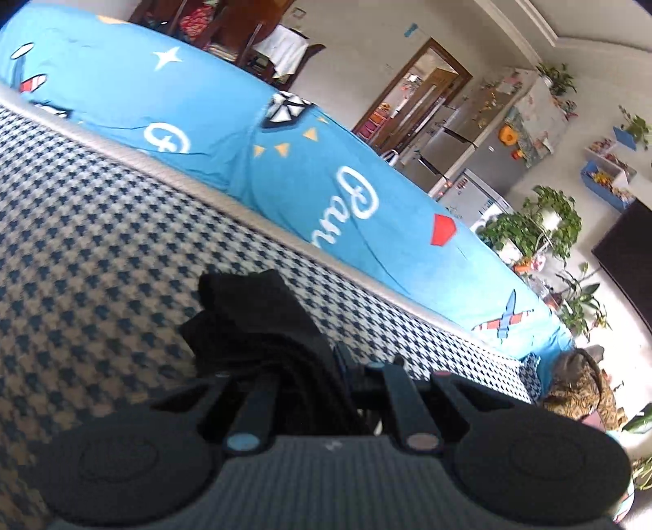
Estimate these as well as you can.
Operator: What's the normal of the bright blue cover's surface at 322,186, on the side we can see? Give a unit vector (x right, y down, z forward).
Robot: (0.21, 0.34, -0.92)
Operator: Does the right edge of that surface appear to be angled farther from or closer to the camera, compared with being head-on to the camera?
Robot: farther from the camera
